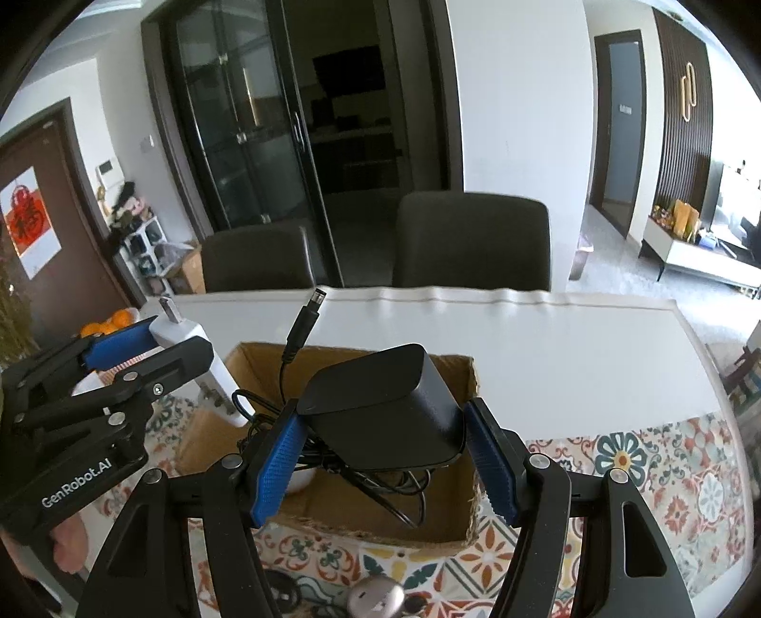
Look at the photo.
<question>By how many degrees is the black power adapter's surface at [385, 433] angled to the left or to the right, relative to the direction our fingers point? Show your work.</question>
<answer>Normal (right, down, forward): x=-0.14, y=0.46, z=-0.88
Fingers: x=0.01, y=-0.19, z=0.98
Result: 7° left</answer>
